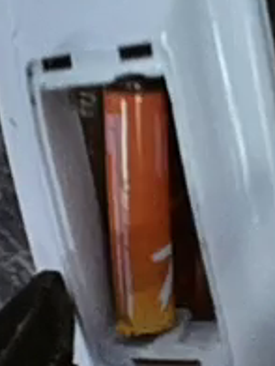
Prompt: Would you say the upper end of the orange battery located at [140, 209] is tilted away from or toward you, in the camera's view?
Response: toward

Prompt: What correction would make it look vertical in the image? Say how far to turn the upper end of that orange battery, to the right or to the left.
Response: turn it right by 1°

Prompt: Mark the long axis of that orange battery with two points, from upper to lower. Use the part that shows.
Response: [139, 81] and [144, 336]

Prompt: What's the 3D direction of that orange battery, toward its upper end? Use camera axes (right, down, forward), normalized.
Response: [-0.01, -0.95, -0.30]

